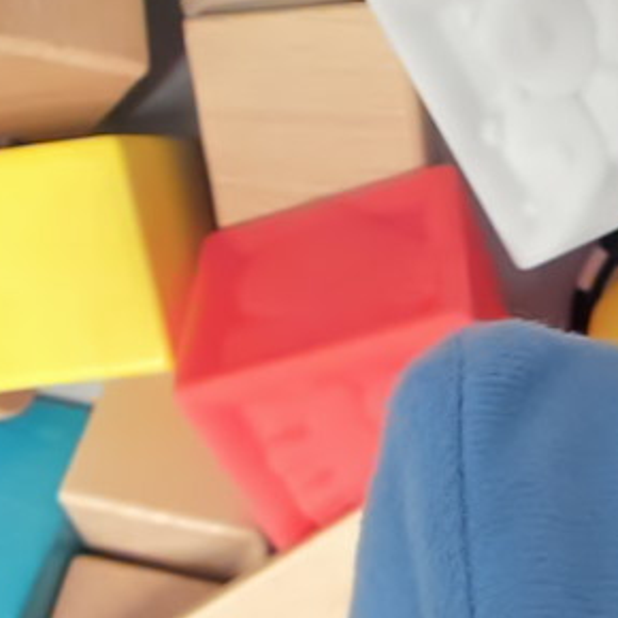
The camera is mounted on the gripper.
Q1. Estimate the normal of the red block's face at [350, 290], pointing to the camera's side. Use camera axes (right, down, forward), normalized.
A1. (-0.36, -0.76, -0.55)

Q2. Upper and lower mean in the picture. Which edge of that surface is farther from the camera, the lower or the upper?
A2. upper

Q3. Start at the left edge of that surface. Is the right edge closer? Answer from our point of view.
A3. yep

